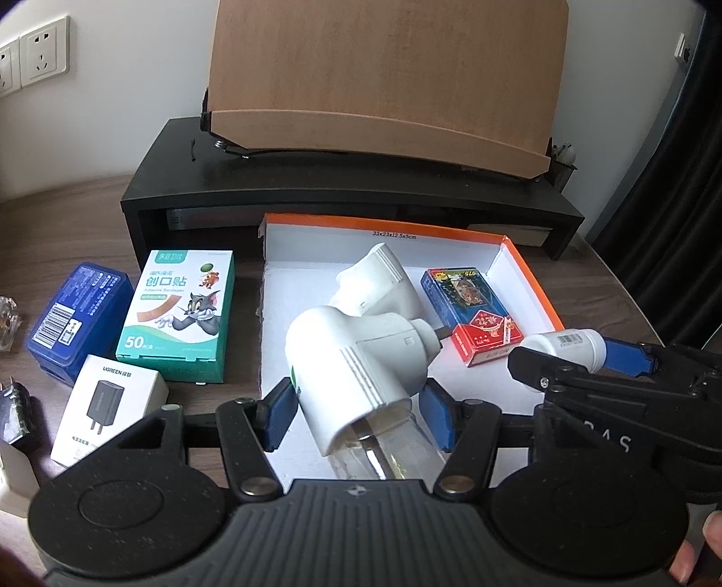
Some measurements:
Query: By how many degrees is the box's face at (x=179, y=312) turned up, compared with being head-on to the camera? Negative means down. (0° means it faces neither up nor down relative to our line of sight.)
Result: 41
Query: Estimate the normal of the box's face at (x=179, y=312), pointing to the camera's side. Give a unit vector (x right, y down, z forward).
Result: x=0.21, y=-0.68, z=-0.71
